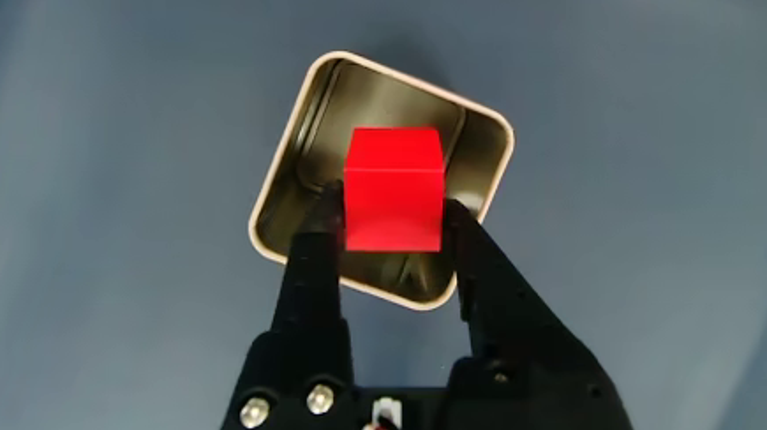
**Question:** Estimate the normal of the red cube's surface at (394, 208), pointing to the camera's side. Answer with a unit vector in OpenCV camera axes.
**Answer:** x=-0.05, y=0.47, z=-0.88

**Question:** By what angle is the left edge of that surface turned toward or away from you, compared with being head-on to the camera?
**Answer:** 2° away.

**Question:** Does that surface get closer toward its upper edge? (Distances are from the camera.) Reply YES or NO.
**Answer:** YES

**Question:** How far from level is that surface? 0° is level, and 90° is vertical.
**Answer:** 13°.

